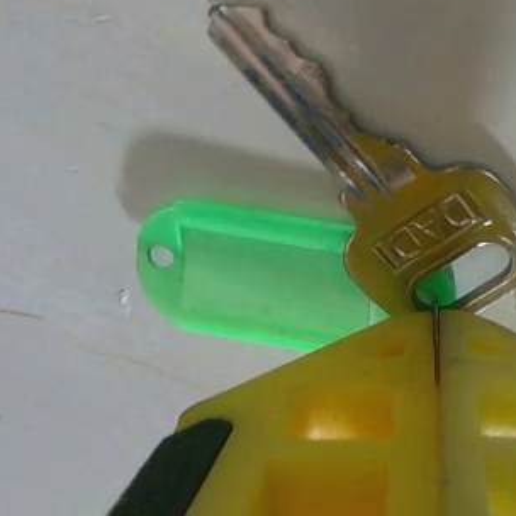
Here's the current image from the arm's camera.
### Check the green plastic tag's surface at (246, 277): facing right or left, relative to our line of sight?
left

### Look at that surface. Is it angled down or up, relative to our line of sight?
down

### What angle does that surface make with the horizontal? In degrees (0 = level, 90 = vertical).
3 degrees

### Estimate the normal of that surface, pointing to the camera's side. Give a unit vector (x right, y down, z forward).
x=-0.39, y=0.57, z=-0.73

